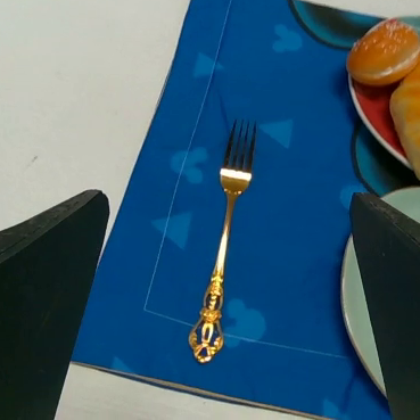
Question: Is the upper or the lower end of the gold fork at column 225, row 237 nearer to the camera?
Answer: The lower end

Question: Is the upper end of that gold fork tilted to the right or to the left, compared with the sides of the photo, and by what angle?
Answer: To the right by 10 deg

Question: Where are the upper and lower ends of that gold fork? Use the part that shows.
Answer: column 245, row 121 and column 202, row 363

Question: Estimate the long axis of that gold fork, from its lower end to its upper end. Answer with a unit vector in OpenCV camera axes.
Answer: [0.18, -0.92, 0.34]

